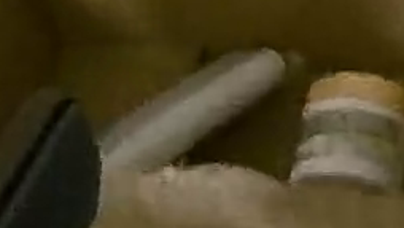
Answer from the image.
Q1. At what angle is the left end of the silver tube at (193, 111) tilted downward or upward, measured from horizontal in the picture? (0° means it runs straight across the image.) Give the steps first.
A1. Ends: left (101, 164); right (286, 57)
Result: 30 degrees down

